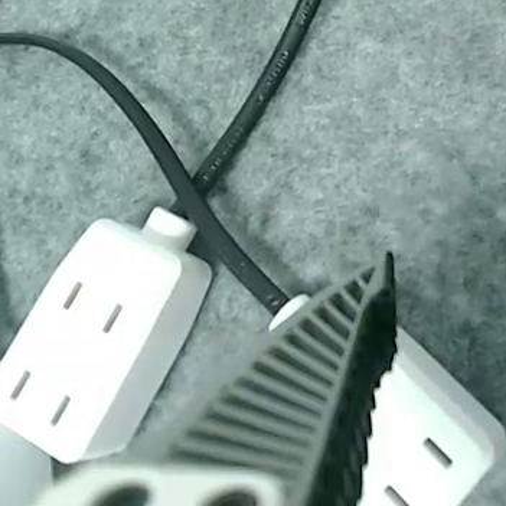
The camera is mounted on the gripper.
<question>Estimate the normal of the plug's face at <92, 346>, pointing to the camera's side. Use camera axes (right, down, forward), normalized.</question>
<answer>(-0.35, -0.16, -0.92)</answer>
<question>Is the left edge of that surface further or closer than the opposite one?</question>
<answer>Further.</answer>
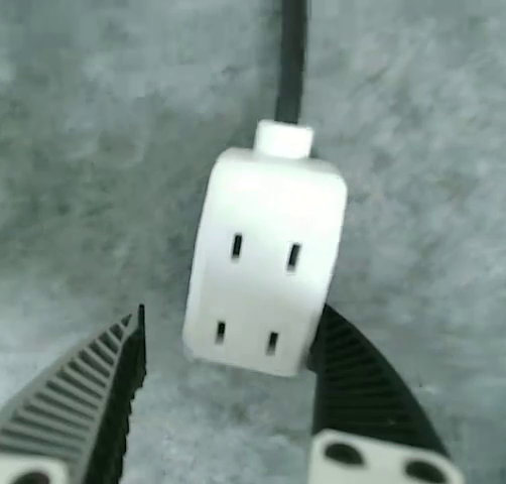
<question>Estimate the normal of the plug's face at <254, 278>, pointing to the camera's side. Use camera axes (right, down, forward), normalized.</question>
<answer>(-0.02, 0.32, -0.95)</answer>
